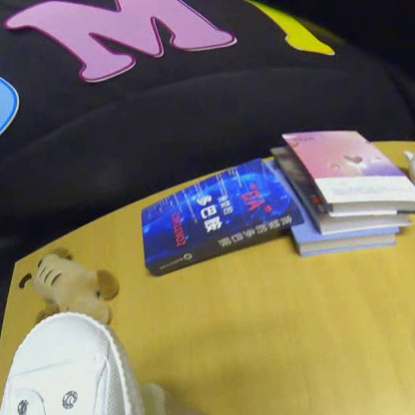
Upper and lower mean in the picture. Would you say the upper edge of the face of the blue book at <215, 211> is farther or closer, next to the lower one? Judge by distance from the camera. farther
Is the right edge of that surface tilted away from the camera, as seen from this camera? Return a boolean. false
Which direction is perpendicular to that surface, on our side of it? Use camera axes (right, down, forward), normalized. x=-0.47, y=-0.67, z=-0.58
